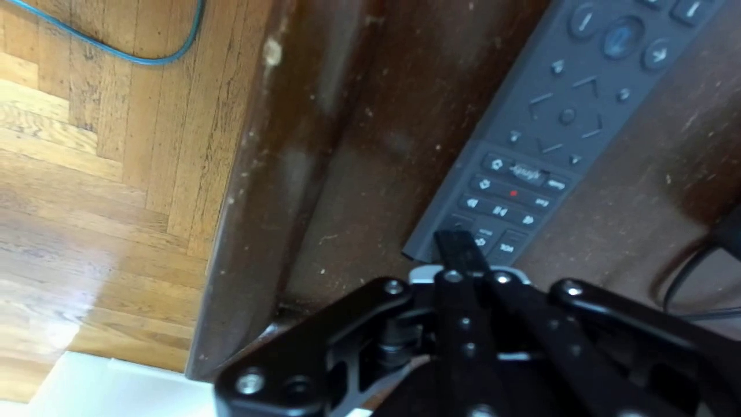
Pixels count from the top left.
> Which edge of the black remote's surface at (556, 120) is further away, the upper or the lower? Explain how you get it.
Normal (right, down, forward): x=-0.01, y=0.59, z=-0.81
Result: Lower.
